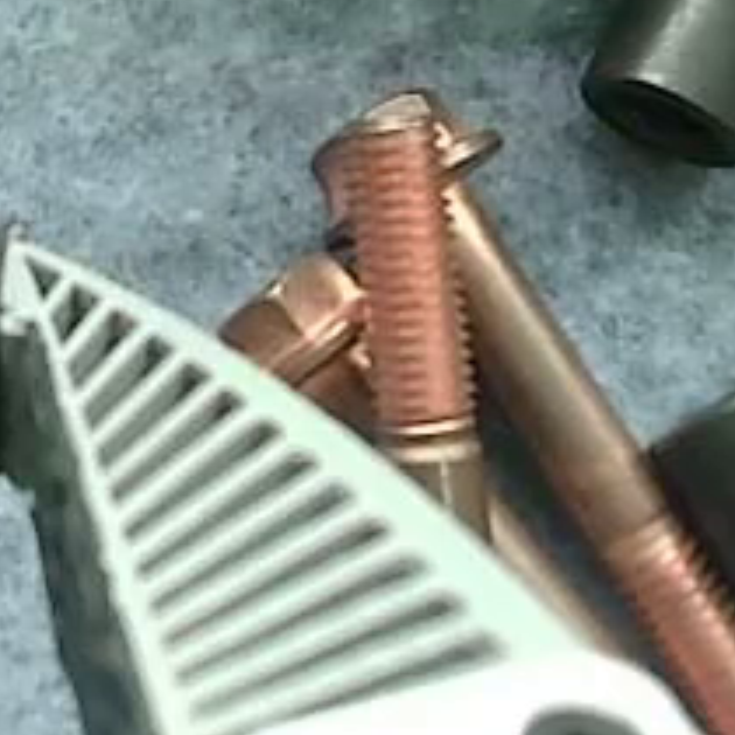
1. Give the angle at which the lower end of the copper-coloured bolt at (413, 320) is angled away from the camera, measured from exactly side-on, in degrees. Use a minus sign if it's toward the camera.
4
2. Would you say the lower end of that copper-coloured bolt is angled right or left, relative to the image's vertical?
right
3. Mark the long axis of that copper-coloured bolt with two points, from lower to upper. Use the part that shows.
(445, 534) and (384, 117)
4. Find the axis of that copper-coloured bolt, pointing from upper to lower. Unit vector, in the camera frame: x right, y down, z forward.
[0.12, 0.99, 0.10]
